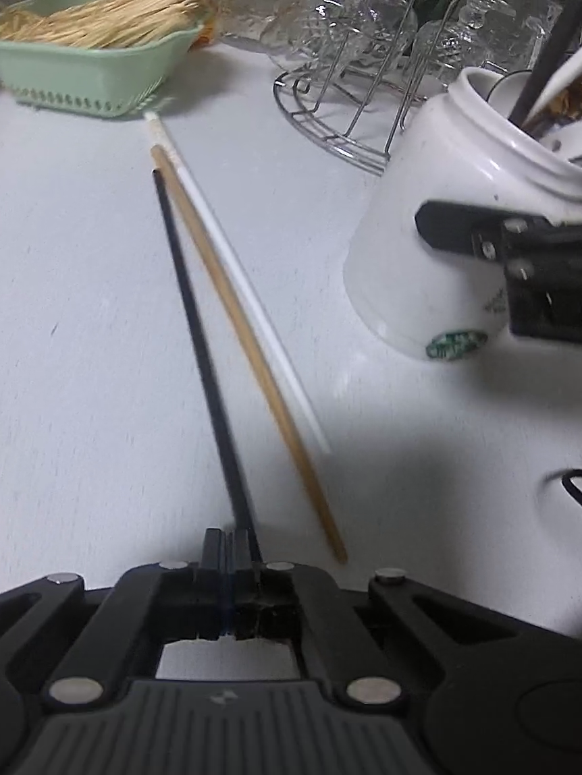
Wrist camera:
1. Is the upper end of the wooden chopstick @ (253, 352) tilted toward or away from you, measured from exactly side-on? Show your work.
Ends: upper (155, 145); lower (344, 563)
Axis, lower to upper (right, down, forward): (-0.39, -0.84, 0.37)
Result: away
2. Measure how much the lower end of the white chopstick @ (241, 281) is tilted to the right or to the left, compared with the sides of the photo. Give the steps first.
Ends: lower (327, 456); upper (148, 110)
Result: right by 27°
